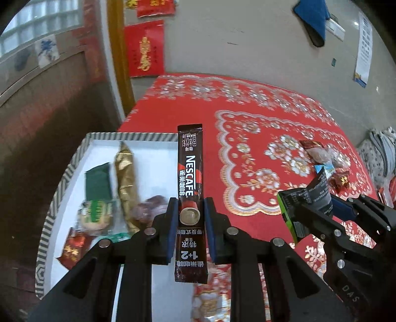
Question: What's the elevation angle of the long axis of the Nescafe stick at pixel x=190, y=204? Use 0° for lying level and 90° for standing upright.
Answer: 9°

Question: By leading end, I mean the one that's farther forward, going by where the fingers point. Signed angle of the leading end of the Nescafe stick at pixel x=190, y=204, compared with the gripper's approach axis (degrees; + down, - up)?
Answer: -45

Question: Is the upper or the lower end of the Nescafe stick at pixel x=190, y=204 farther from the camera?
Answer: Upper

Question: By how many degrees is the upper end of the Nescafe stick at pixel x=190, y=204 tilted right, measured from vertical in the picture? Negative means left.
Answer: -1

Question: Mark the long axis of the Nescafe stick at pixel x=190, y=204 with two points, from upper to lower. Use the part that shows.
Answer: x=189, y=123 and x=191, y=284

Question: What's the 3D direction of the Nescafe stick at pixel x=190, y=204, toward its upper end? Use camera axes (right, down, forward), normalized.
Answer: (-0.04, -0.86, 0.50)

